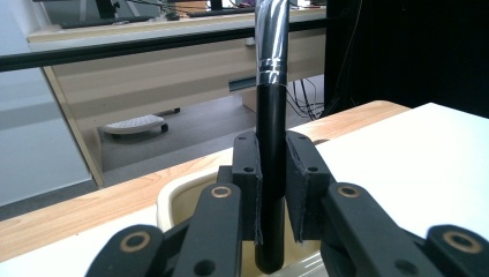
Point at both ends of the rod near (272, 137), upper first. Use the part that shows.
(271, 0) and (273, 273)

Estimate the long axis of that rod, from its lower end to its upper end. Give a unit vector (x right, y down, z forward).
x=-0.01, y=-1.00, z=0.01

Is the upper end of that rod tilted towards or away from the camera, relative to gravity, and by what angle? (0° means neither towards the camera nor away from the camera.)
30 degrees away from the camera

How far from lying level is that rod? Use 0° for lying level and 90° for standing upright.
60 degrees

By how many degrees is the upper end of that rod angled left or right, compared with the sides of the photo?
0 degrees

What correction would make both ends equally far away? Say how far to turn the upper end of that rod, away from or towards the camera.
turn it 1 degree towards the camera

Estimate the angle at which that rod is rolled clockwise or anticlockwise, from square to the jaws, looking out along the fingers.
0 degrees

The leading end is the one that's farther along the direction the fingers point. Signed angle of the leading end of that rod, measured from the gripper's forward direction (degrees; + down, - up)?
-72

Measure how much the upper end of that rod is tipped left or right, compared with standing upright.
0 degrees

